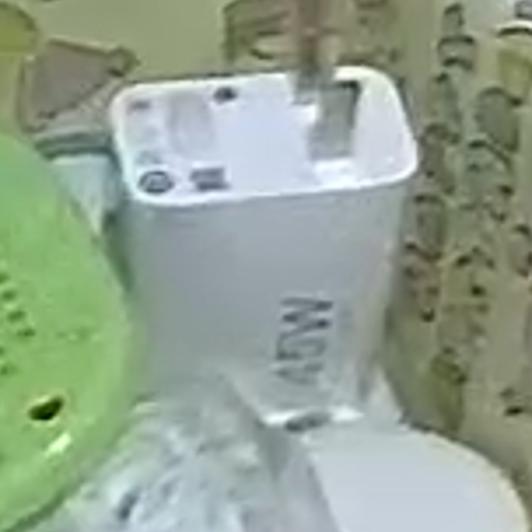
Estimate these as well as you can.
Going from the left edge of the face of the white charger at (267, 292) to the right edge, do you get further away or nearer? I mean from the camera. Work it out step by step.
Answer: Normal (right, down, forward): x=0.19, y=0.73, z=-0.66
Result: further away
